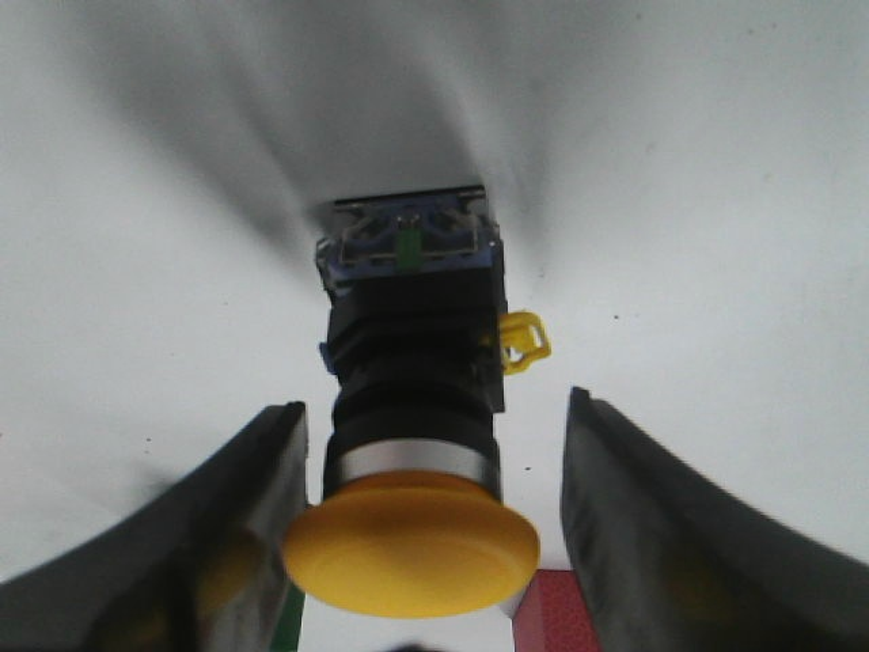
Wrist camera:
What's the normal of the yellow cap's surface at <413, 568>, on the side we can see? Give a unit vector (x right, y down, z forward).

(0.00, 0.70, -0.71)

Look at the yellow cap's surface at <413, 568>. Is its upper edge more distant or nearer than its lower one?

Nearer.

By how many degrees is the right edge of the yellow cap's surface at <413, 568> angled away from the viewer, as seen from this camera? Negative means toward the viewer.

-2

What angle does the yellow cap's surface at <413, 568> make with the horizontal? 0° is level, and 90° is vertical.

5°.

